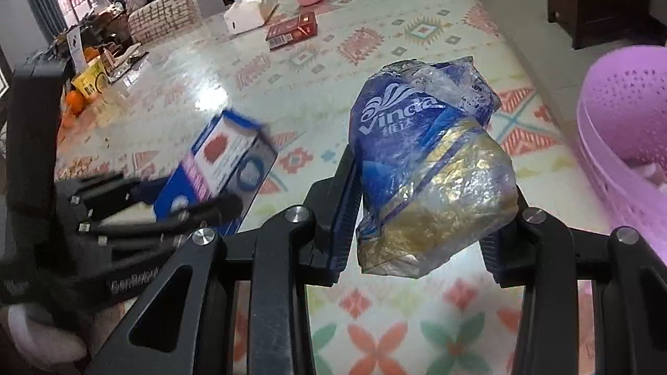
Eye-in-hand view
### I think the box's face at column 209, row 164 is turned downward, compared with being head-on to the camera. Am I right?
No.

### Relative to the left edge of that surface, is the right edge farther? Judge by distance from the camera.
No.

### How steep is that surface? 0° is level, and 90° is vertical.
16 degrees.

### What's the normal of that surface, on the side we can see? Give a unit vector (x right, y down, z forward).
(-0.20, -0.40, -0.89)

